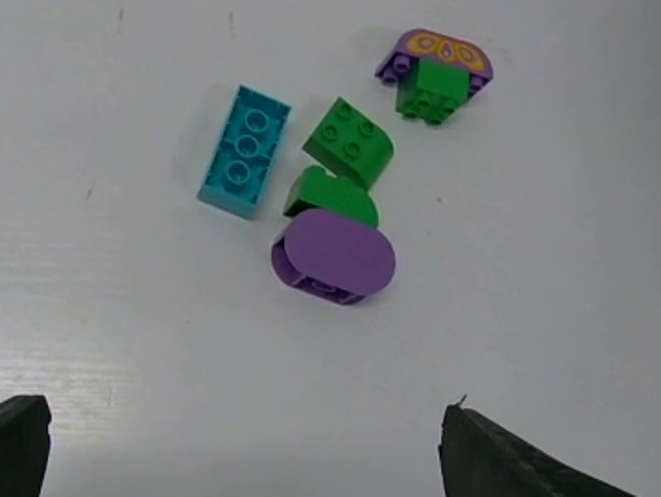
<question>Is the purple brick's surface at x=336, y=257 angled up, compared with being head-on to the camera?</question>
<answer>Yes.</answer>
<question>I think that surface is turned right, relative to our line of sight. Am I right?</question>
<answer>Yes.</answer>
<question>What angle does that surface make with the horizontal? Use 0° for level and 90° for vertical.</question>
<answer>1 deg.</answer>
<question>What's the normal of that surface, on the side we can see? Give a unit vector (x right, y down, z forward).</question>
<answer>(0.31, -0.24, -0.92)</answer>
